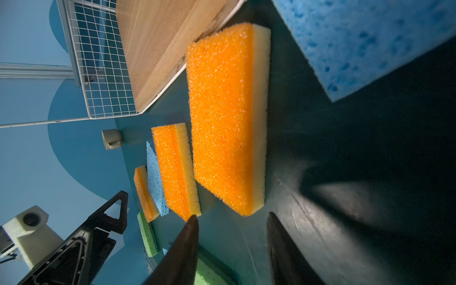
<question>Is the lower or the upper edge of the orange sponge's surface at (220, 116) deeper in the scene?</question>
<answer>Lower</answer>
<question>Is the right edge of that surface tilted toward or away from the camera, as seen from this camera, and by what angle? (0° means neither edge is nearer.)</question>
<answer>Toward by 50 deg</answer>
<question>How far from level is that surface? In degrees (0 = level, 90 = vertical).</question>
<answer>1 deg</answer>
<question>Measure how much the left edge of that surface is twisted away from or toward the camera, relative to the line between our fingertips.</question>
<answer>Away by 47 deg</answer>
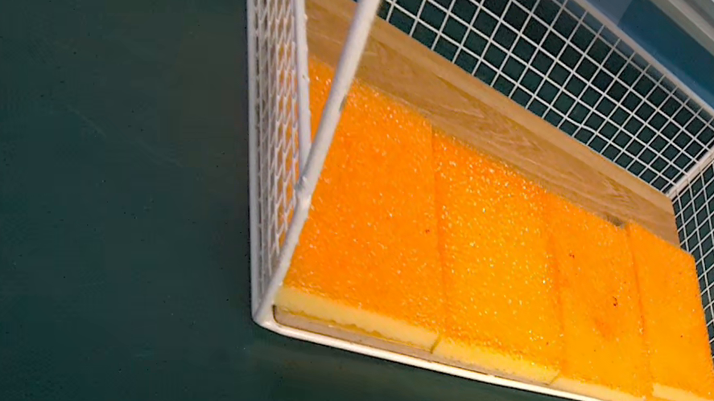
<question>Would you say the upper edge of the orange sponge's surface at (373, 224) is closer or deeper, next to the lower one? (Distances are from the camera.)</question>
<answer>Deeper</answer>
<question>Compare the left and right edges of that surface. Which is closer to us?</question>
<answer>Left</answer>
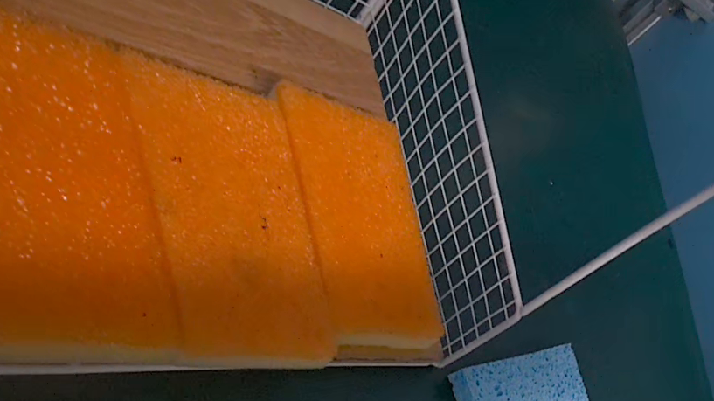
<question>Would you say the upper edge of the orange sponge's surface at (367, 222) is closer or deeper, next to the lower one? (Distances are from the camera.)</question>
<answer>Deeper</answer>
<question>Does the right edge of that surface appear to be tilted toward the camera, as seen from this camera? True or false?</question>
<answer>False</answer>
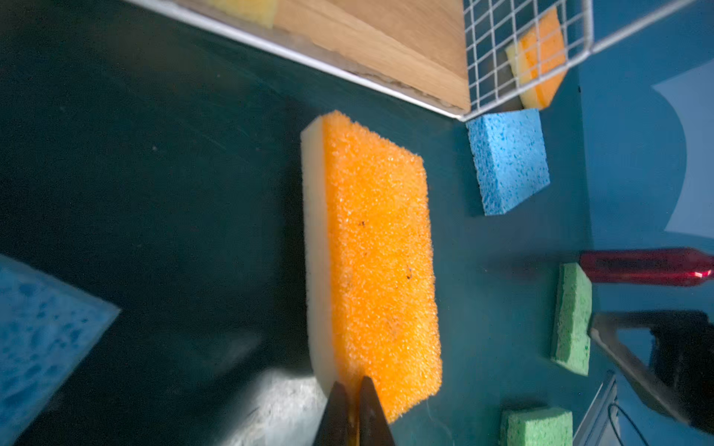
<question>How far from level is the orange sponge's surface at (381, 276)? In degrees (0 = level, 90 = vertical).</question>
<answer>6 deg</answer>
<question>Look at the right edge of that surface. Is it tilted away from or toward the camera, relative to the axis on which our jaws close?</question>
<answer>Away</answer>
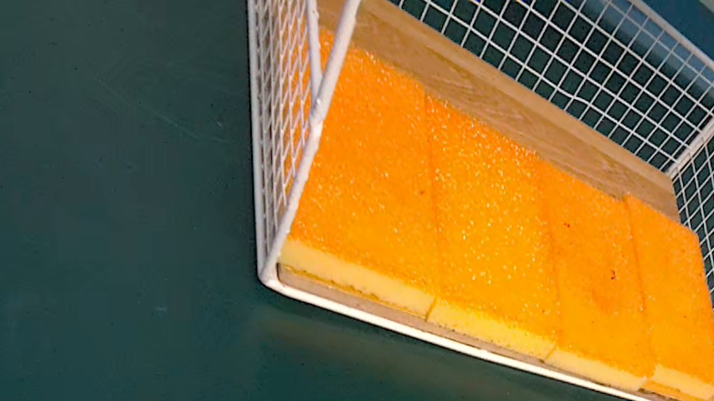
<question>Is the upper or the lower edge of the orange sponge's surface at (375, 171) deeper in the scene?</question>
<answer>Upper</answer>
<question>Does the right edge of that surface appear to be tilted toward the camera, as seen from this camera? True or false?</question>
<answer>False</answer>
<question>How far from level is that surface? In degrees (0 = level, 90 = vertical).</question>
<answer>1 deg</answer>
